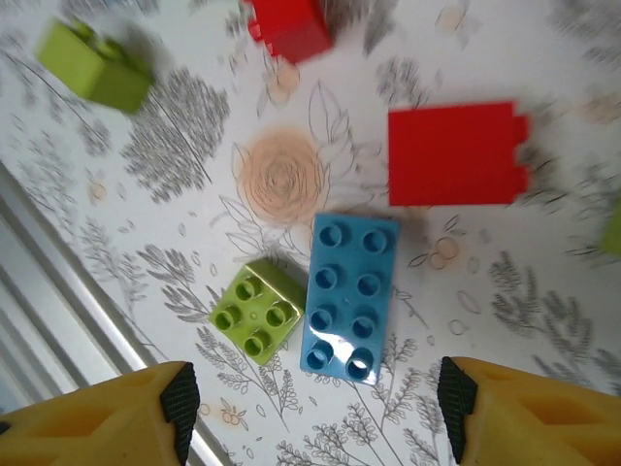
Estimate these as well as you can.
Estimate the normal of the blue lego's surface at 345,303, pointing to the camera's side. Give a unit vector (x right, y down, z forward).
x=-0.26, y=0.10, z=-0.96
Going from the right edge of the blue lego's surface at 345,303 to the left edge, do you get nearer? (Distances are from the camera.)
No
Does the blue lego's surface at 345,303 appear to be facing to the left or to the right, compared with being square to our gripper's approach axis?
Left
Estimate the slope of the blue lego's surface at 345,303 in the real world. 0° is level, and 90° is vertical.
1 degree
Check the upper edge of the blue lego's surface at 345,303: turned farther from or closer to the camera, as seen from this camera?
Closer
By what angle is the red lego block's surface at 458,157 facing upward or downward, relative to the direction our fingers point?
21 degrees up
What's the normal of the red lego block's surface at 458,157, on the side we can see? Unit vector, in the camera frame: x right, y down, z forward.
x=-0.27, y=0.08, z=-0.96
